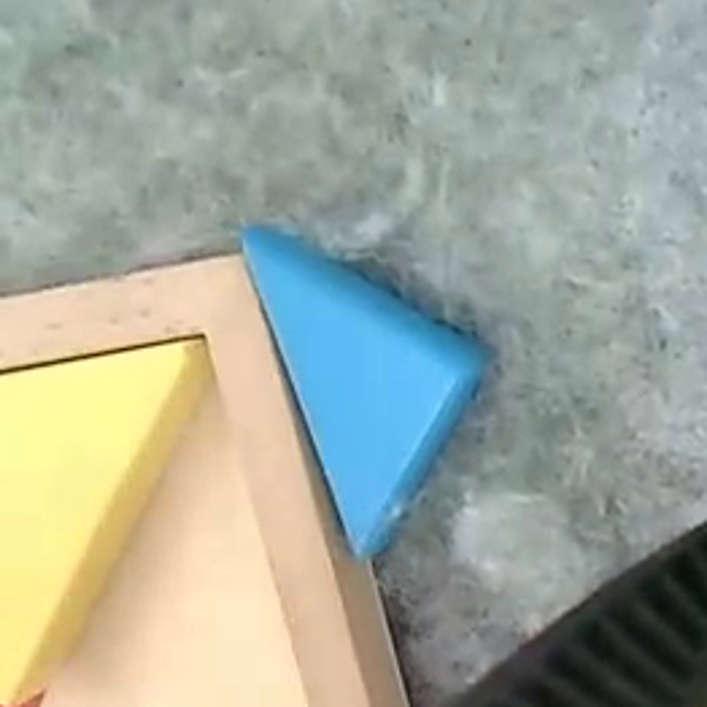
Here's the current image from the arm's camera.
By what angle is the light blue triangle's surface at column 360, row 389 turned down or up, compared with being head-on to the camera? down by 14°
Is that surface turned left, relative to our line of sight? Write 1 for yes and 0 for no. 1
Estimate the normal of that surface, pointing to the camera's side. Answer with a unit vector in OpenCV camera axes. (-0.49, 0.18, -0.85)
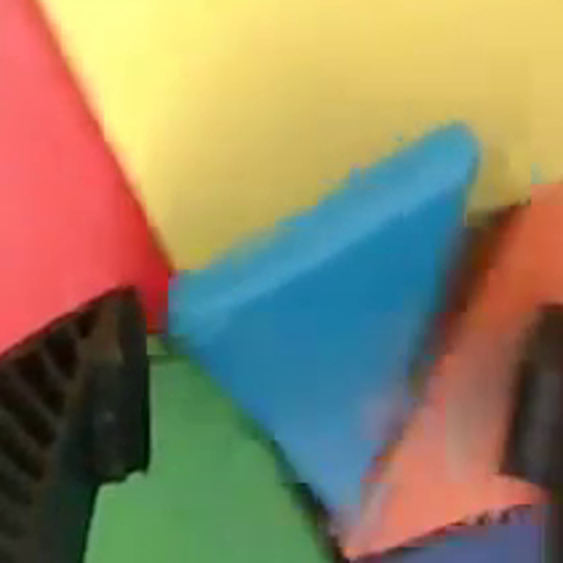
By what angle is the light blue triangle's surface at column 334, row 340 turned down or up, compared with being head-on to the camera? down by 36°
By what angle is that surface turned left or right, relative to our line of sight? right by 7°
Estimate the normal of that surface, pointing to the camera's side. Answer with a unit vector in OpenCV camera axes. (0.06, 0.54, -0.84)
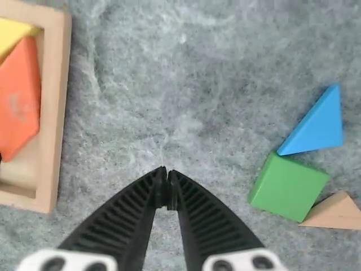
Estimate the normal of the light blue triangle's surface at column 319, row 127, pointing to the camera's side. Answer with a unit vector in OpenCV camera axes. (-0.11, 0.31, -0.95)
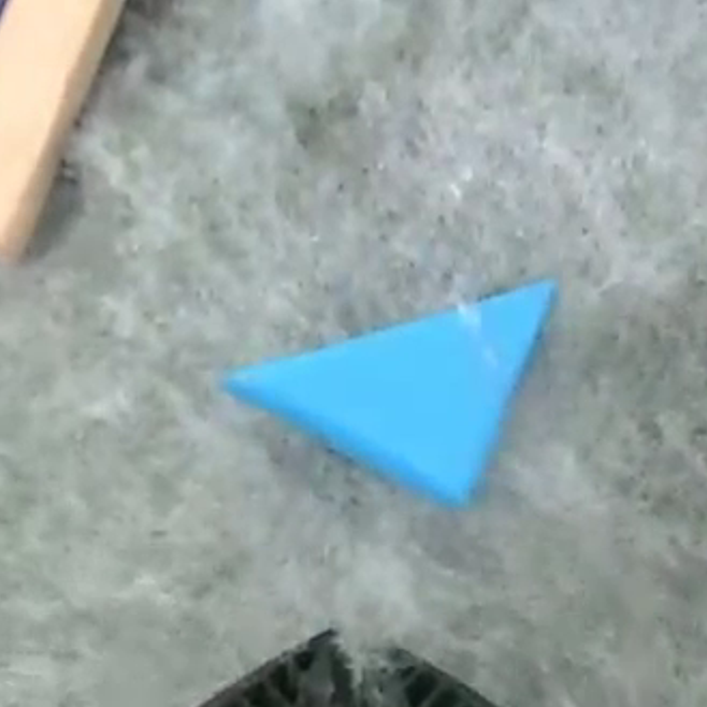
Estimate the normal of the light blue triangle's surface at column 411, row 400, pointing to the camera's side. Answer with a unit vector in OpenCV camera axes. (0.17, -0.25, -0.95)
